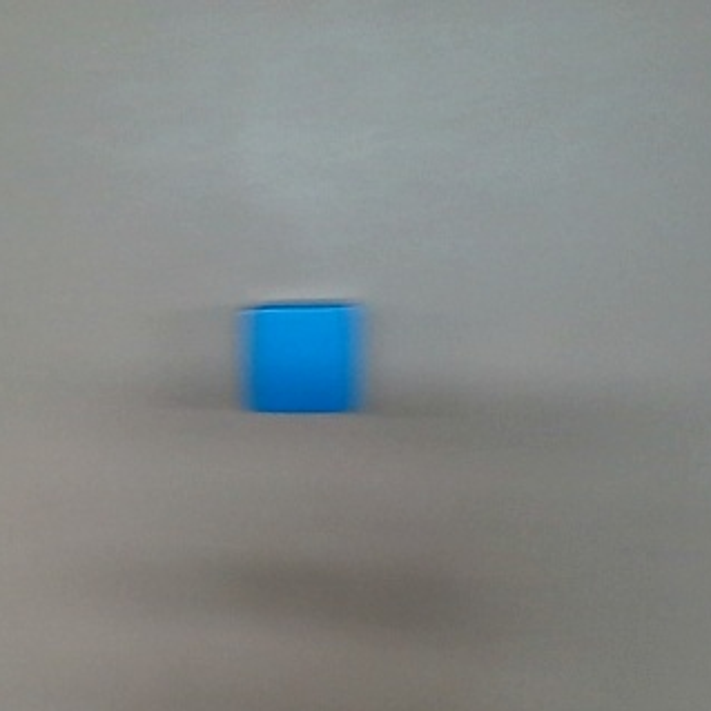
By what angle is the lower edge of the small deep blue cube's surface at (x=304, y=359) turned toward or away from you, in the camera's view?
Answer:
Away by 7°
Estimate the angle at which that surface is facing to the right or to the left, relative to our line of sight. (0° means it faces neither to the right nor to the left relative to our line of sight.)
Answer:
Left by 3°
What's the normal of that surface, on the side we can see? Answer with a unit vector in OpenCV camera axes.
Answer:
(0.00, 0.11, -0.99)
